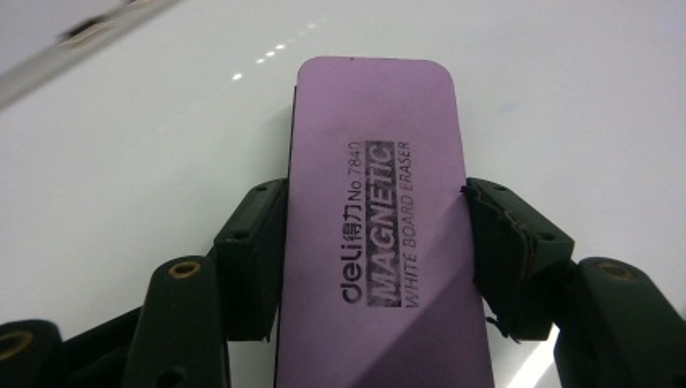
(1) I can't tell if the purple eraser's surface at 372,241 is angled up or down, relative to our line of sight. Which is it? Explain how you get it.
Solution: Normal (right, down, forward): x=0.06, y=-0.38, z=-0.92
Result: up
